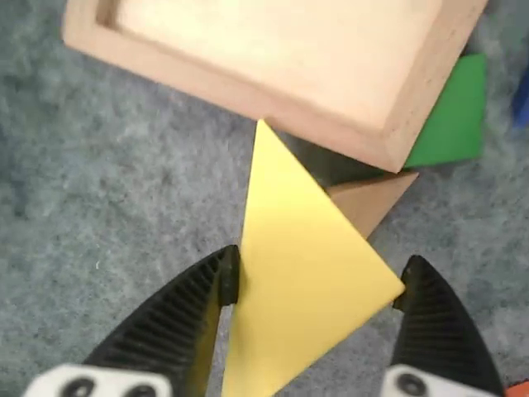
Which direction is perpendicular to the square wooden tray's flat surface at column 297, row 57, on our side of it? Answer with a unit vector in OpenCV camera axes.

[0.00, 0.31, -0.95]

